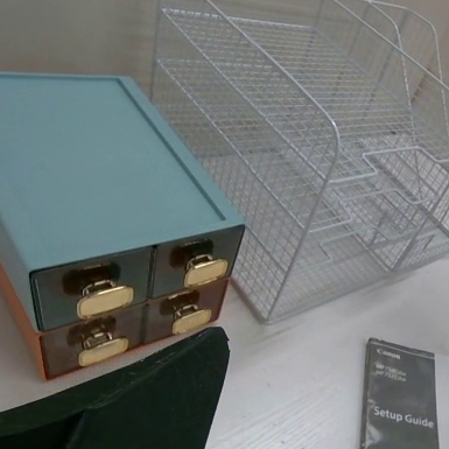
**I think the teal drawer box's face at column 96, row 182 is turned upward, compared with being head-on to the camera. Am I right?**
yep

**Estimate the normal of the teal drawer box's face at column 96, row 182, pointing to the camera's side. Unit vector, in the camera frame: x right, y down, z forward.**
[0.19, -0.73, -0.65]

